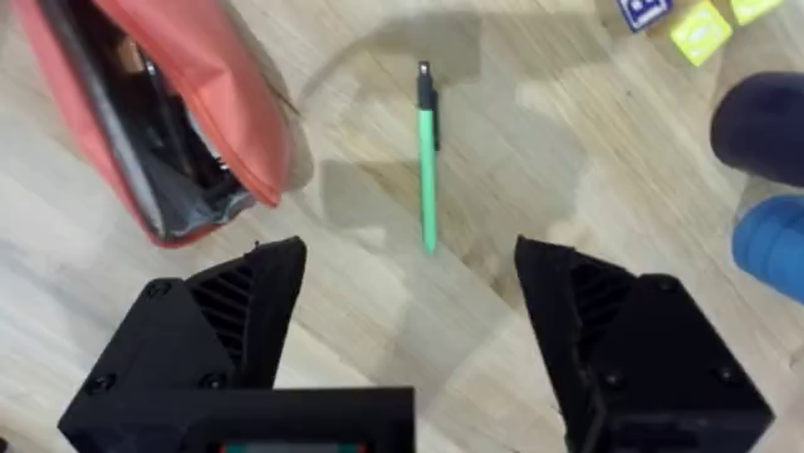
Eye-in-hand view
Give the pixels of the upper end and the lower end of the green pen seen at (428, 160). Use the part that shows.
(426, 62) and (430, 253)
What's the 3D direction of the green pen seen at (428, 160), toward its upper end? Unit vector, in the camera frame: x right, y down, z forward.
[-0.04, -0.94, -0.35]
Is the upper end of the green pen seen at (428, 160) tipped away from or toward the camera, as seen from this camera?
Toward the camera.
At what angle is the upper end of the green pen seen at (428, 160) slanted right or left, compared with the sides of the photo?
1° left.
